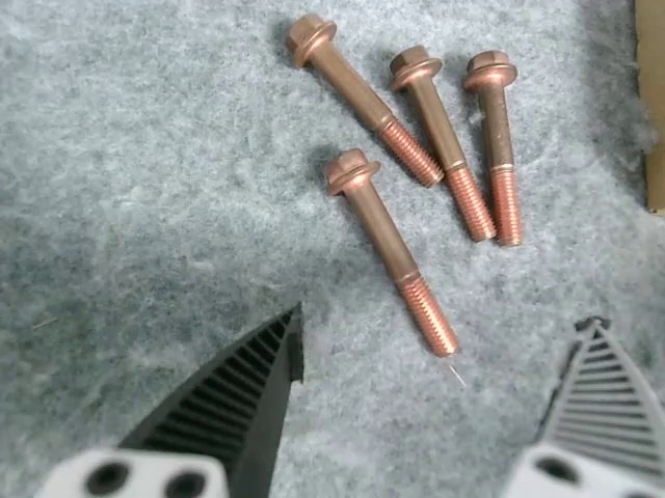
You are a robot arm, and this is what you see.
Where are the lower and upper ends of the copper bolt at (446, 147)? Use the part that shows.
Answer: (486, 239) and (406, 50)
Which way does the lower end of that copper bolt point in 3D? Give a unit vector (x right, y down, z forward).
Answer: x=0.36, y=0.93, z=-0.10
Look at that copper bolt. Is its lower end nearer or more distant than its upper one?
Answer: Nearer.
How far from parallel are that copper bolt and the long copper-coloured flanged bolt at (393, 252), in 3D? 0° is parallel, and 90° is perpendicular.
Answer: 7 degrees.
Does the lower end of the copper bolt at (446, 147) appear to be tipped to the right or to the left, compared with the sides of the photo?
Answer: Right.
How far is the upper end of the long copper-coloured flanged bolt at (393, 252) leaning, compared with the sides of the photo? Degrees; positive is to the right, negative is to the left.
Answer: -28
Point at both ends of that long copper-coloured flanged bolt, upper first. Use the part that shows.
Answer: (340, 154) and (448, 354)
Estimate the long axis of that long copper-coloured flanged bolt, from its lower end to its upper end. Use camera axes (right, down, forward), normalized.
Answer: x=-0.47, y=-0.88, z=0.06
